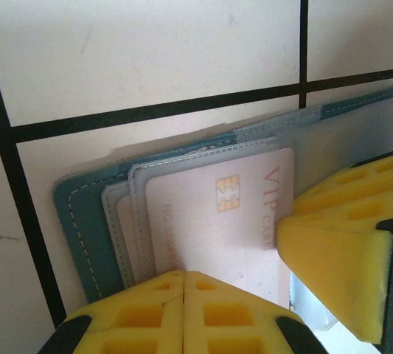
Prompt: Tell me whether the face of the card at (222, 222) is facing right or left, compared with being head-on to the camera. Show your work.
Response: Normal (right, down, forward): [0.46, 0.20, -0.86]
Result: right

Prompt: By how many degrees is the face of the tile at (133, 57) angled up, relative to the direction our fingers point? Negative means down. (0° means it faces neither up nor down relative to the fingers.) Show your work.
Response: Normal (right, down, forward): [0.51, 0.23, -0.83]
Fingers: [-0.05, -0.44, 0.90]
Result: 11

